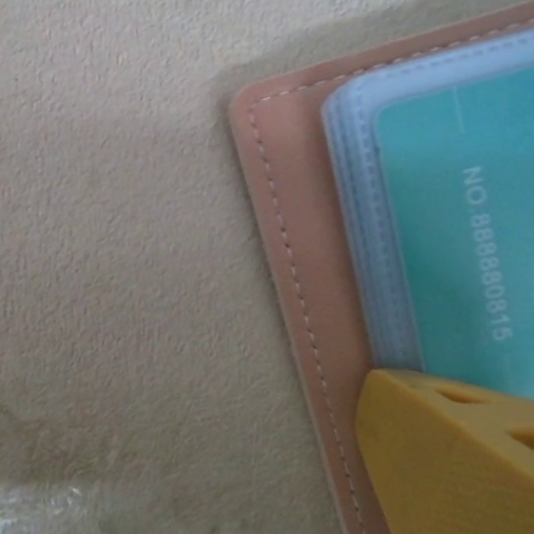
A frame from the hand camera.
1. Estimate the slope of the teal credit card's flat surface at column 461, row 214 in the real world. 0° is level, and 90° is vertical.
7°
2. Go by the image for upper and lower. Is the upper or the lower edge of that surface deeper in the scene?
Lower
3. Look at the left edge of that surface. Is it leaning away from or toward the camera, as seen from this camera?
Toward
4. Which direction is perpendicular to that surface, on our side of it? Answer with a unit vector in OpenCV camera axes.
x=0.29, y=0.26, z=-0.92
